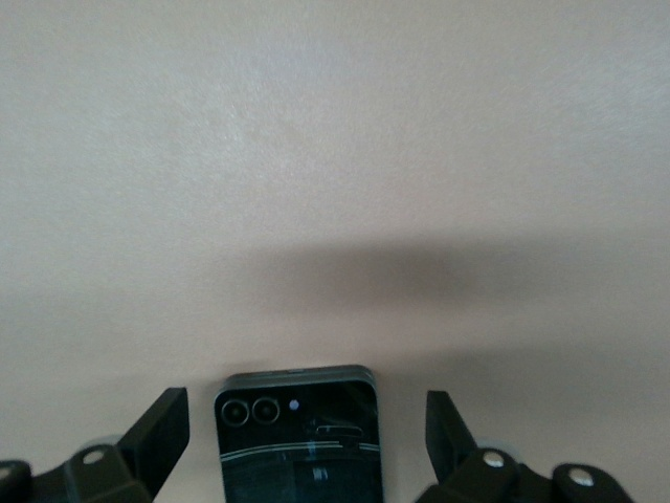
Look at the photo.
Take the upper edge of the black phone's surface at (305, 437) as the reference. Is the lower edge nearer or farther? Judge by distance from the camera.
farther

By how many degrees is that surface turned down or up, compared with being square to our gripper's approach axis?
1° up

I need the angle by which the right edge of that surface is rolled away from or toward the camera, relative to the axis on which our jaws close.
0°

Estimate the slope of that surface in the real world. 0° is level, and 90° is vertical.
1°

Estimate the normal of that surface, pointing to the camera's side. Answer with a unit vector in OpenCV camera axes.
(0.01, 0.09, -1.00)

